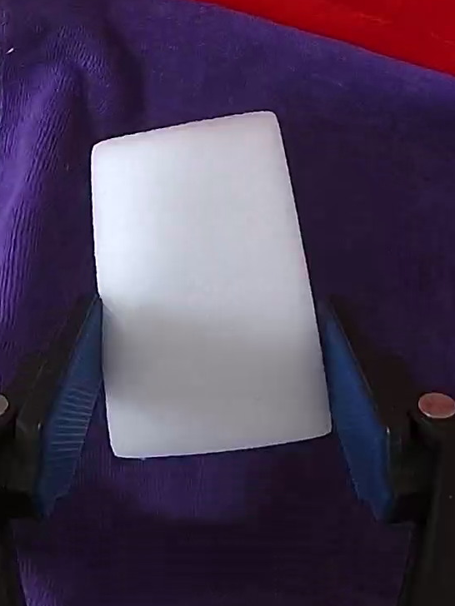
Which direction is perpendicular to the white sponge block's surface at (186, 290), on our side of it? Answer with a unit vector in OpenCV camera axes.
(-0.01, -0.08, -1.00)
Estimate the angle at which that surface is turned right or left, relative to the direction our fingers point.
left by 4°
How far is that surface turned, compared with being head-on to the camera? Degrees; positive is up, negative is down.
6
